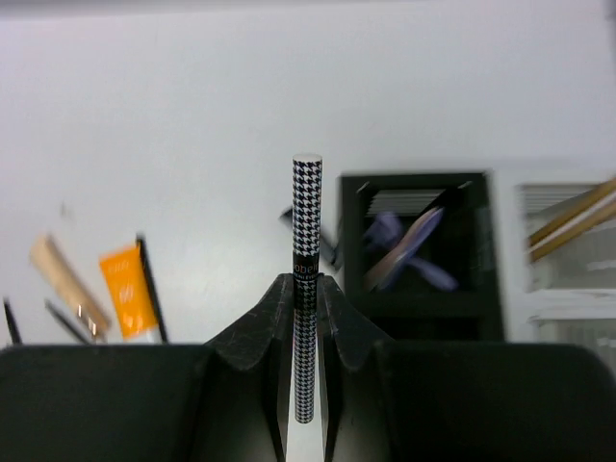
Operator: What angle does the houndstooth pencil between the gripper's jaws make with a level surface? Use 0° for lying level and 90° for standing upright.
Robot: 35 degrees.
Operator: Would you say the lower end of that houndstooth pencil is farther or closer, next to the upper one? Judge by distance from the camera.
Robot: Farther.
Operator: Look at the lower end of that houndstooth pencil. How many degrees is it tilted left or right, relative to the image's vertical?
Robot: Left by 1 degree.
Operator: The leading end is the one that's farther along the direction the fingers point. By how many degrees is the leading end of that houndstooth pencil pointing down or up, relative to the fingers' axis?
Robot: Up by 65 degrees.
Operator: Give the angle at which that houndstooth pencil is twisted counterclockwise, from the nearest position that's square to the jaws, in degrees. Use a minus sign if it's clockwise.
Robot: -1
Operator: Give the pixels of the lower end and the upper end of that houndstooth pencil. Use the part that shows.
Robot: (303, 423) and (306, 155)
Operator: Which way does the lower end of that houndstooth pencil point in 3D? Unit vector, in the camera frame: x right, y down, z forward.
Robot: x=-0.01, y=0.91, z=0.42
